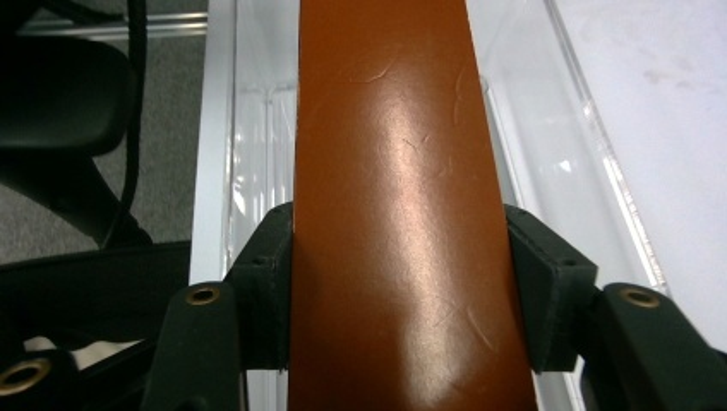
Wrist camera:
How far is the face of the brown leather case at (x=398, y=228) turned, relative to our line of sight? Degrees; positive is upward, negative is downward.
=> 15
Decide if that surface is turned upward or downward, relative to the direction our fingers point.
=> upward
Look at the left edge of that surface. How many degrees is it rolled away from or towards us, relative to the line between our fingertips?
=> 0°
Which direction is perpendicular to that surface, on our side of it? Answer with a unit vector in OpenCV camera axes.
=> [0.00, -0.31, -0.95]
